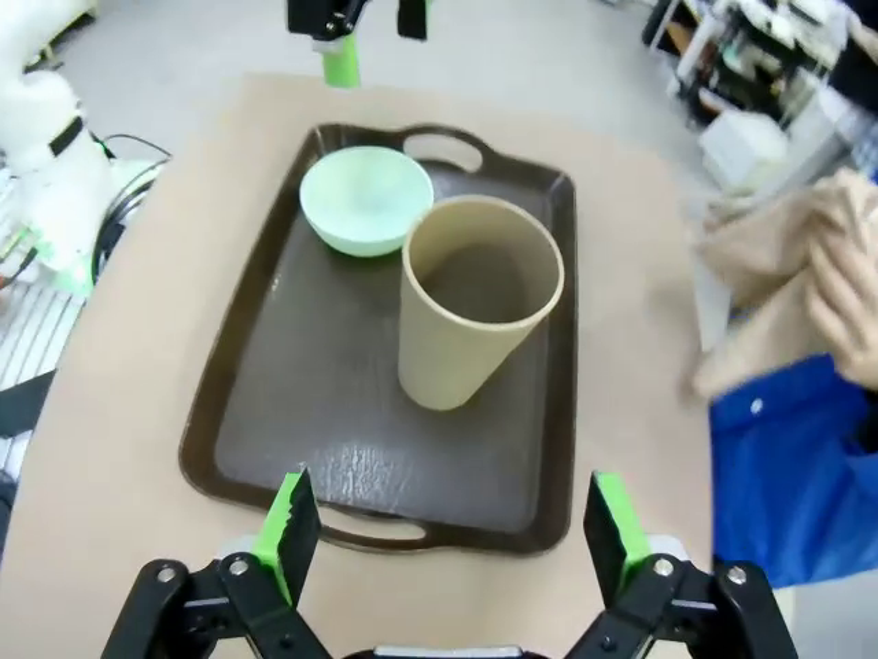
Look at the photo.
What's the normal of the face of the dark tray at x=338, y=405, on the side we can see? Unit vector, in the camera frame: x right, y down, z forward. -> [0.14, -0.47, -0.87]
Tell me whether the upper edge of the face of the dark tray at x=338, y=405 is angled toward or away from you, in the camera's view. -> Away.
